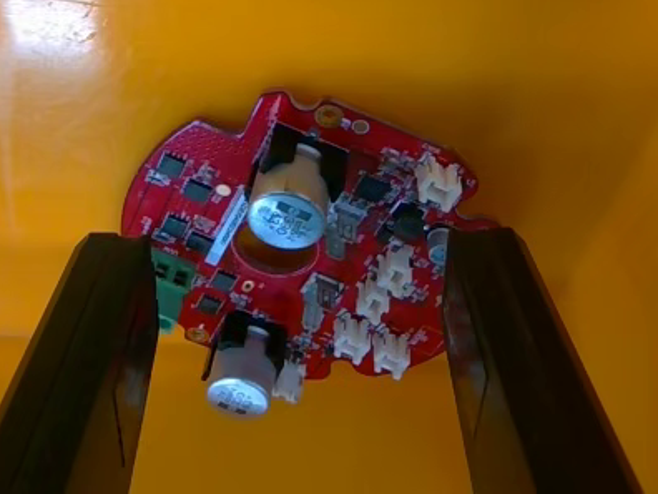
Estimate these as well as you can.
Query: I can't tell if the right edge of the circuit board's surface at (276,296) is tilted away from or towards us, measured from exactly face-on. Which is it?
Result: Towards.
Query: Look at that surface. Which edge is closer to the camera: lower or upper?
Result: Upper.
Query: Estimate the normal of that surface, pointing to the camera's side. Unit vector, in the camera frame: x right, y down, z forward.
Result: x=-0.08, y=0.75, z=-0.65
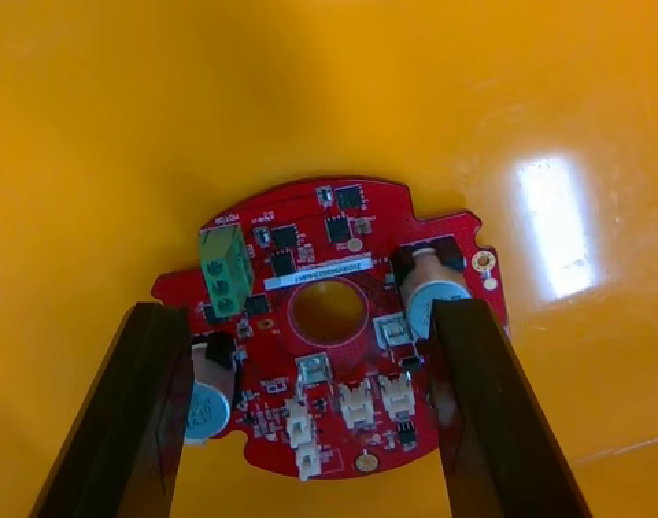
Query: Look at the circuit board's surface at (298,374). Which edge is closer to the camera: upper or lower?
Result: Upper.
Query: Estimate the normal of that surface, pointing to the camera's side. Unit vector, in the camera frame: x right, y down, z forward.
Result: x=0.06, y=0.54, z=-0.84
